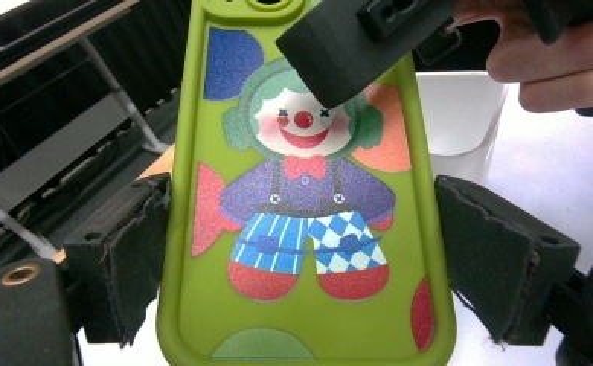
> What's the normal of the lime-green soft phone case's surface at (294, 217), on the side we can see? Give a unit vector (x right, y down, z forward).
[0.08, -0.33, -0.94]
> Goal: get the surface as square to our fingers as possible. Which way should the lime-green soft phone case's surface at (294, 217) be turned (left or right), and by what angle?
turn it left by 1 deg
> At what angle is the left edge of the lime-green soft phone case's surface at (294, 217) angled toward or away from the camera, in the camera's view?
toward by 5 deg
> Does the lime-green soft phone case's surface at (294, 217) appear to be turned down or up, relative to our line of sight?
up
